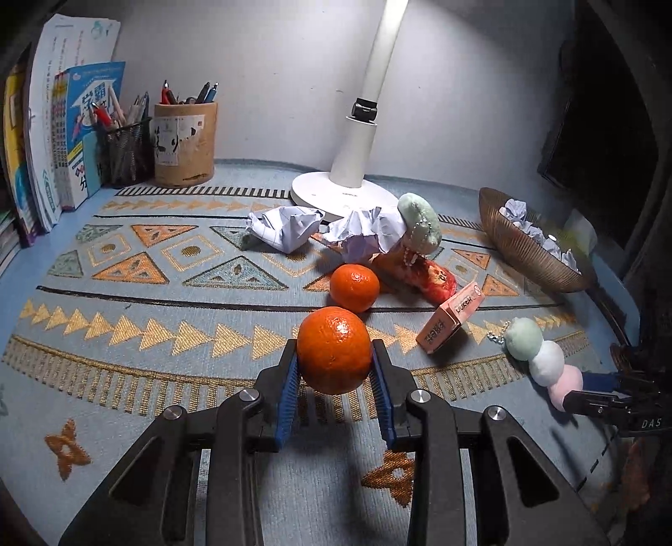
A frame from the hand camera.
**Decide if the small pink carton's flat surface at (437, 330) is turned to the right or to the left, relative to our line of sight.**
left

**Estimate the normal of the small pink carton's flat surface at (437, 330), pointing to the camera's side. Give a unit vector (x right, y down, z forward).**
x=-0.81, y=0.23, z=-0.53

